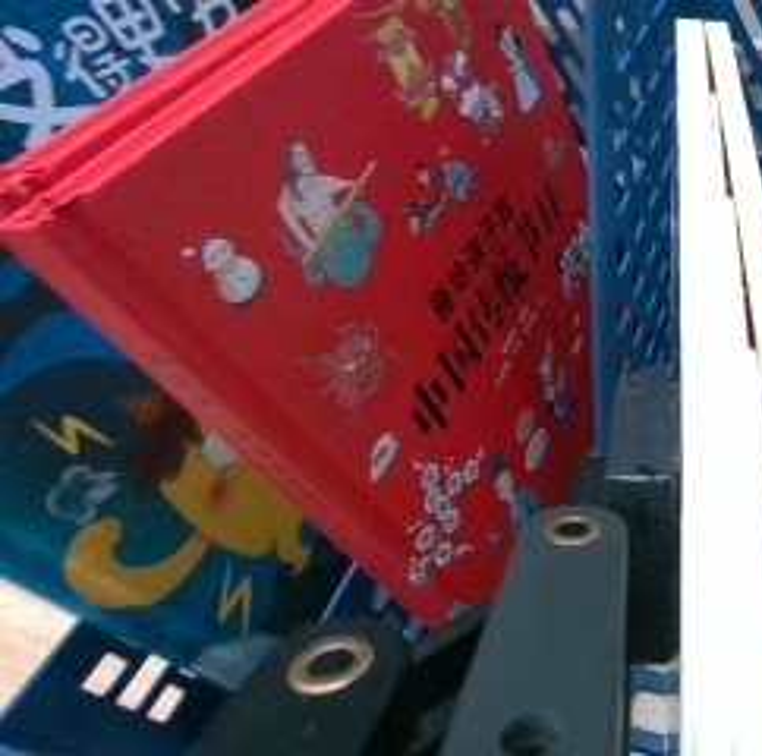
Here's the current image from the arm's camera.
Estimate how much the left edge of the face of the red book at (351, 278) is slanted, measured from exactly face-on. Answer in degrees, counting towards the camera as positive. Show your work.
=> Normal (right, down, forward): (0.74, 0.02, -0.67)
Result: 46
